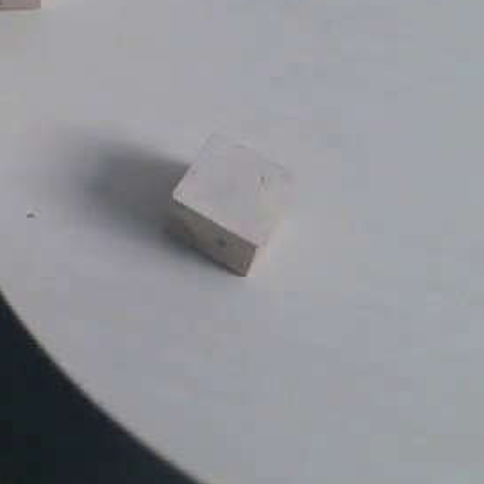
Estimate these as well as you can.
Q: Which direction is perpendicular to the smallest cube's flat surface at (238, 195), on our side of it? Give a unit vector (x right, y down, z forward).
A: x=0.13, y=-0.36, z=-0.93
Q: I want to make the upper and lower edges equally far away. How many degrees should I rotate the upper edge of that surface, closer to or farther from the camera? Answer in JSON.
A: {"turn": "closer", "degrees": 24}
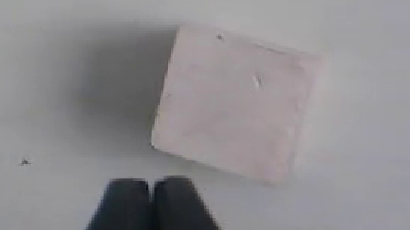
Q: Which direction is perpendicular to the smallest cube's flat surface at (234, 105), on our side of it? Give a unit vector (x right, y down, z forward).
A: x=-0.23, y=0.07, z=-0.97
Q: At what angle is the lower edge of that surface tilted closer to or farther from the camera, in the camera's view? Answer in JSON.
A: {"direction": "farther", "degrees": 3}
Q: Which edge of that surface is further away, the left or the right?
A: left
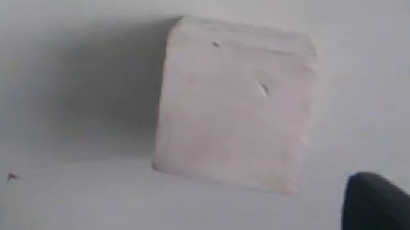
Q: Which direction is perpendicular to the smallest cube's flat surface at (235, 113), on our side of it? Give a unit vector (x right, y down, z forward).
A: x=-0.09, y=0.26, z=-0.96
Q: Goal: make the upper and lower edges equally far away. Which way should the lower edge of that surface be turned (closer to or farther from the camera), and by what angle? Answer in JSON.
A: {"turn": "closer", "degrees": 15}
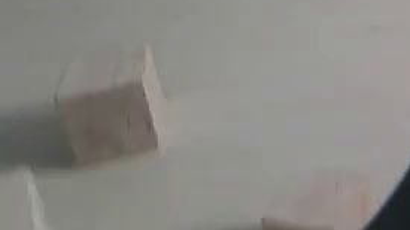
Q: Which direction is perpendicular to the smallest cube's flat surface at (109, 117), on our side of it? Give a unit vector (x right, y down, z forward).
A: x=0.02, y=0.54, z=-0.84
